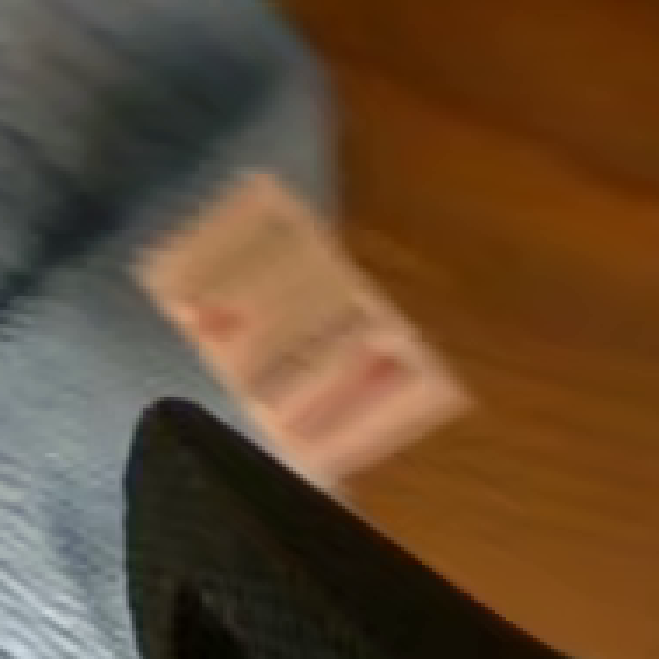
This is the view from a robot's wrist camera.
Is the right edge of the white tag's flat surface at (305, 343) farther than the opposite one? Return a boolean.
true
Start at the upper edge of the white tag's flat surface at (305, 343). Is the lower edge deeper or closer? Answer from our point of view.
deeper
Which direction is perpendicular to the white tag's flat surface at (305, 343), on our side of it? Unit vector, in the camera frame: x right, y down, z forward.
x=0.43, y=0.14, z=-0.89
